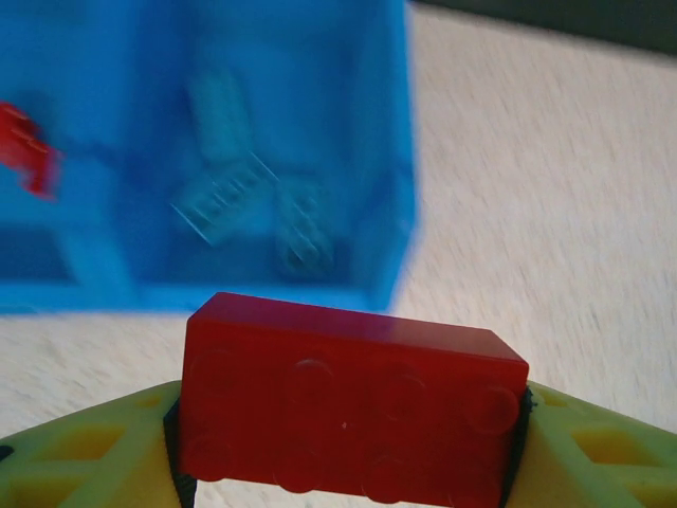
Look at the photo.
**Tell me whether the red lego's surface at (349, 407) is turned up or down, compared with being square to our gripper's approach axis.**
up

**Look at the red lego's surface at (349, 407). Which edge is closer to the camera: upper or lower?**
the upper edge

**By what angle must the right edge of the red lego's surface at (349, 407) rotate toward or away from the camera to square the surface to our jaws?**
turn it toward the camera by 1°

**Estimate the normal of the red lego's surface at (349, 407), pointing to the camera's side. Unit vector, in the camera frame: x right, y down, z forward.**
x=0.00, y=0.11, z=-0.99

